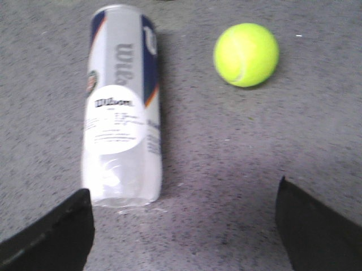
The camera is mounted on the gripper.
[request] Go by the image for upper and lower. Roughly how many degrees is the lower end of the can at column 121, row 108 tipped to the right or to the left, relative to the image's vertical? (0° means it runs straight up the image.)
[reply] 0 deg
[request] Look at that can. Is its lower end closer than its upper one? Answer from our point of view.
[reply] Yes
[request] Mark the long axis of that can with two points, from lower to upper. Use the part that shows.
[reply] column 121, row 206 and column 120, row 4
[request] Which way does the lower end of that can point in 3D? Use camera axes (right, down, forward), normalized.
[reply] x=0.08, y=0.93, z=-0.36
